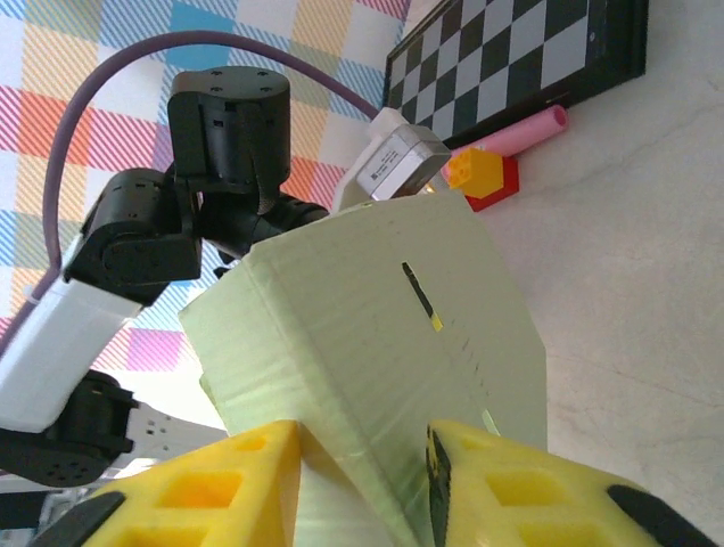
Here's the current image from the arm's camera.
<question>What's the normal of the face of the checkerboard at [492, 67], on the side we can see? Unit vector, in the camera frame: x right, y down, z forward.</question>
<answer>[-0.90, -0.13, -0.41]</answer>
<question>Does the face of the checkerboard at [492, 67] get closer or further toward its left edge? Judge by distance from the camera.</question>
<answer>further</answer>
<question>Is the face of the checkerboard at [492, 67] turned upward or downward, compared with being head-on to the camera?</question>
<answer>up</answer>
